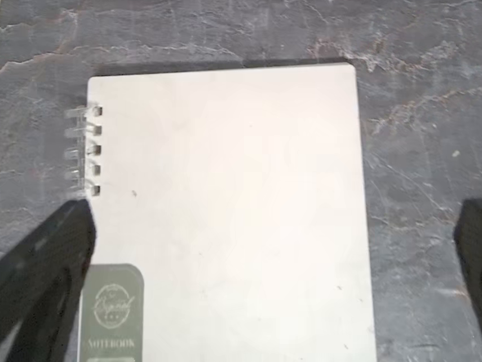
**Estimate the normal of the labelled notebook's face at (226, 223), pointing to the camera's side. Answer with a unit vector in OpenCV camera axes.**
[-0.07, 0.25, -0.97]

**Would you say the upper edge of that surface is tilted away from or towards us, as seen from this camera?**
towards

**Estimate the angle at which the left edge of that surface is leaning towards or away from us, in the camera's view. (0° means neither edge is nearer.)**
6 degrees away

